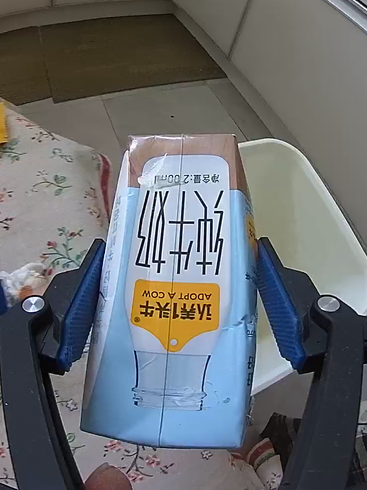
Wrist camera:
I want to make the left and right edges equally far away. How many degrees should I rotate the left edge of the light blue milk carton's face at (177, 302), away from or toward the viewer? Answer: Turn it toward the viewer by 4 deg.
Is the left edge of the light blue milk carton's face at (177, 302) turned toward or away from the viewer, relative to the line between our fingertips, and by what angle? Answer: Away by 4 deg.
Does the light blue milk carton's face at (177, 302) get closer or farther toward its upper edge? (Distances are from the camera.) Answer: Farther.
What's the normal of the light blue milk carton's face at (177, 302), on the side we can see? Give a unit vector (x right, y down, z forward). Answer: (-0.05, -0.37, -0.93)
